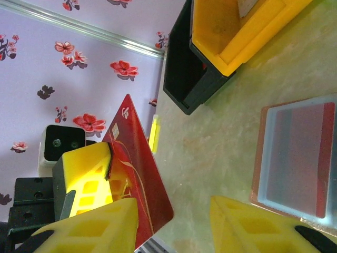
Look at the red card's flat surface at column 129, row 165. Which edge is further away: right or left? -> left
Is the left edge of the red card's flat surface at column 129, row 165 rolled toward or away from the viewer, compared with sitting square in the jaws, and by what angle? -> 51° away
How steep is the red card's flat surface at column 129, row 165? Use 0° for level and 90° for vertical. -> 20°
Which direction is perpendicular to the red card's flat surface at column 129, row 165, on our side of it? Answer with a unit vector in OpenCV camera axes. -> x=-0.80, y=-0.11, z=-0.59
